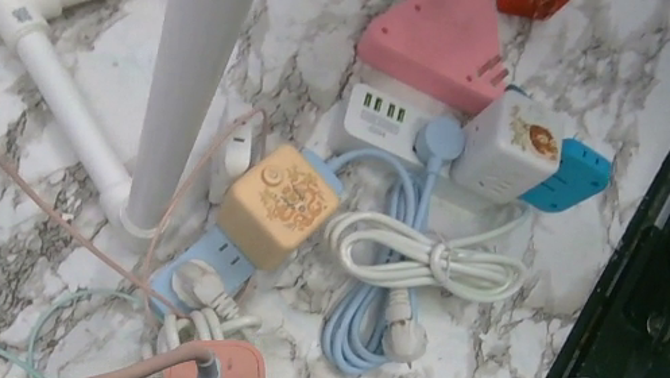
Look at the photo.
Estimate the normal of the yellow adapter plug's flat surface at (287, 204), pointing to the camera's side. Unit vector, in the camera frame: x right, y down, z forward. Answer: [0.39, -0.37, -0.84]
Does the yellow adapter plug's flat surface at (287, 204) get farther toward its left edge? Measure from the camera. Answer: No
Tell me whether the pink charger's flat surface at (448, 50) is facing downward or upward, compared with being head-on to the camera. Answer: Upward
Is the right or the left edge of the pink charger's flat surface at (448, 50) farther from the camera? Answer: The right edge
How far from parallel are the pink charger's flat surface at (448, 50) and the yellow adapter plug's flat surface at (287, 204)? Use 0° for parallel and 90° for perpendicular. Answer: 1°
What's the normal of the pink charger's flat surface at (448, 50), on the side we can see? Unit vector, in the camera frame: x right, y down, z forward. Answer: [0.40, -0.36, -0.84]
